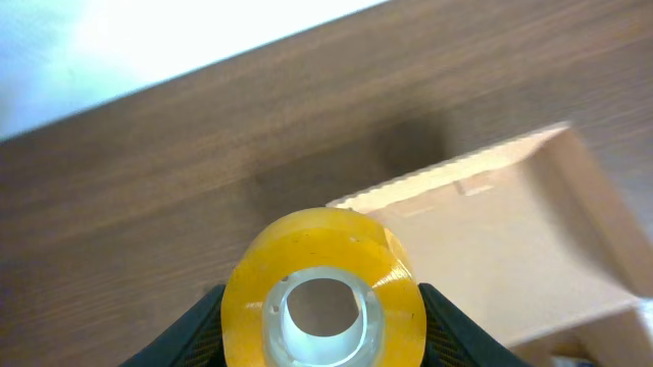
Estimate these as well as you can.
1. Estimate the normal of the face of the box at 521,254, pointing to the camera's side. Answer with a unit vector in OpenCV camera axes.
[-0.16, -0.29, -0.94]
